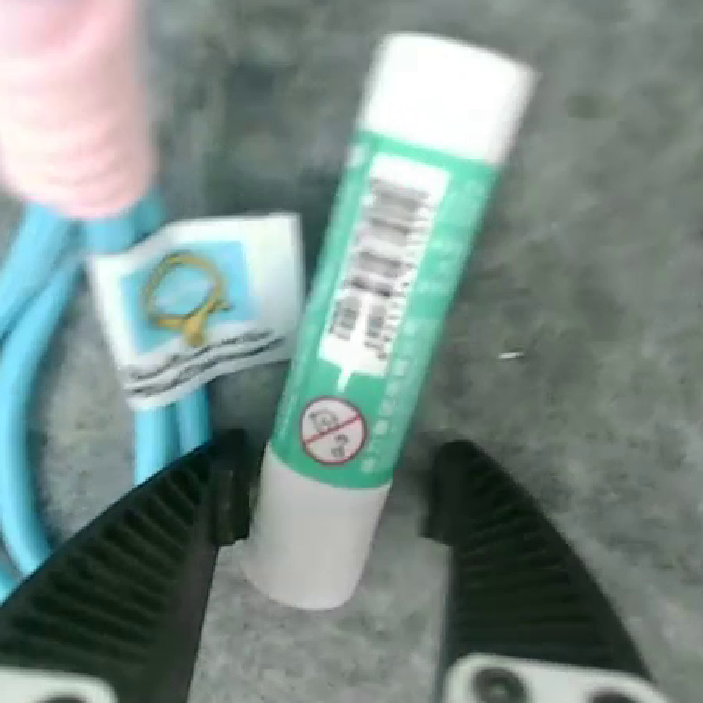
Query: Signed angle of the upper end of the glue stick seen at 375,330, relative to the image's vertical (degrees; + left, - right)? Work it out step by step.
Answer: Ends: upper 466,43; lower 289,606
Result: -17
